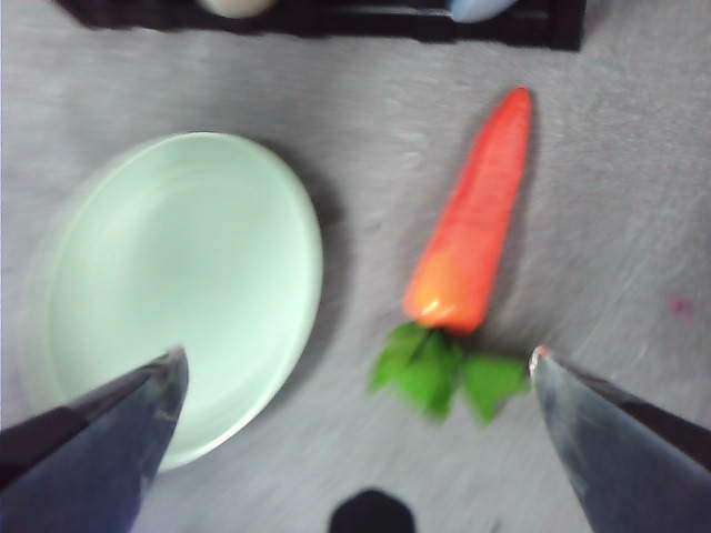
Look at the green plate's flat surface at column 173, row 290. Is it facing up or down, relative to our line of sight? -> Up.
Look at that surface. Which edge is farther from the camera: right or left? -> Left.
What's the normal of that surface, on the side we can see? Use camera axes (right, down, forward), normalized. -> x=-0.35, y=-0.23, z=-0.91
